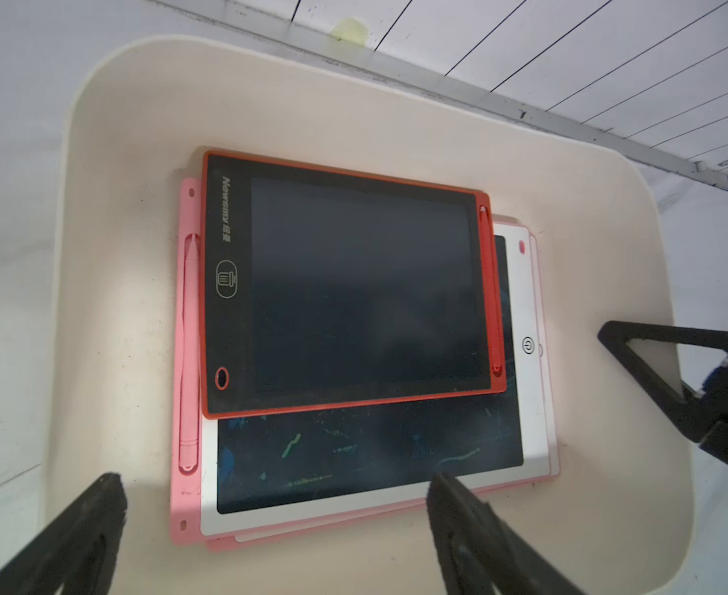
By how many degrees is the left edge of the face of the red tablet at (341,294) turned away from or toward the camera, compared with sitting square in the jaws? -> toward by 18°
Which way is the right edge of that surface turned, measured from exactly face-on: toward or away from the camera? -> away
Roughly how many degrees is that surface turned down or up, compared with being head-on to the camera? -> up by 8°
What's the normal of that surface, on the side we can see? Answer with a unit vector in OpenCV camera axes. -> (0.56, -0.11, -0.82)
